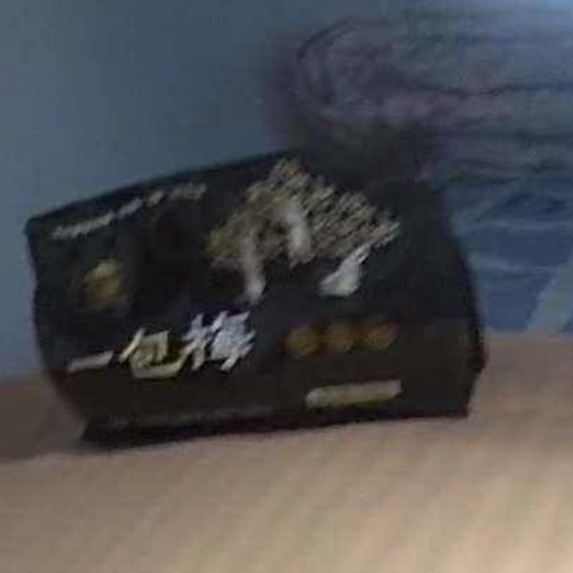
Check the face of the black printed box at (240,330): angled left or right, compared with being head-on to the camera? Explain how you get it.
Normal (right, down, forward): (-0.36, 0.04, -0.93)
Result: left
